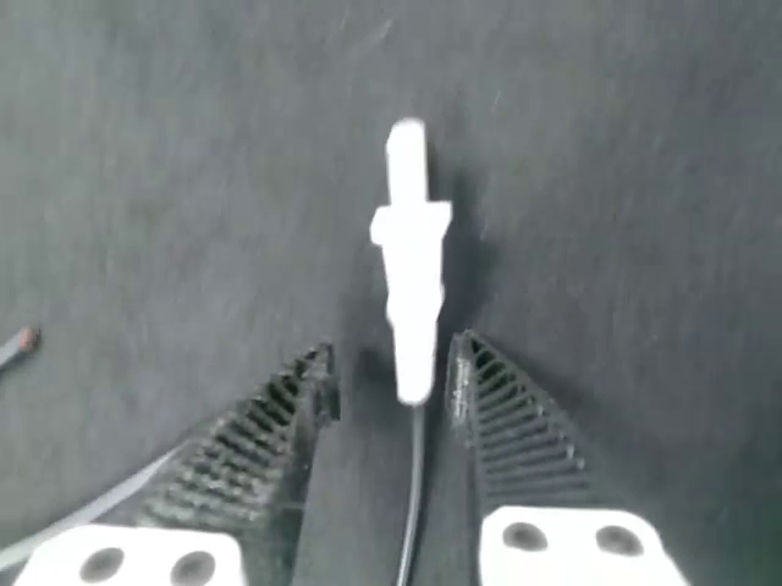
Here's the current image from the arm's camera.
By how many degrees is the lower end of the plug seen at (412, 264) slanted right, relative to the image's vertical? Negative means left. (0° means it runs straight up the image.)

3

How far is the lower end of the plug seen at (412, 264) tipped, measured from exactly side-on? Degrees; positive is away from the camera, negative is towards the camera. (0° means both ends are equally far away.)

1

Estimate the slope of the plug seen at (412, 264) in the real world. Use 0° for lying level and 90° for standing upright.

3 deg

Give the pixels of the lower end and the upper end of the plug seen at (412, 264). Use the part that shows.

(420, 407) and (405, 119)

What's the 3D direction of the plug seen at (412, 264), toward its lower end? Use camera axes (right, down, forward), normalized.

x=0.05, y=1.00, z=0.07

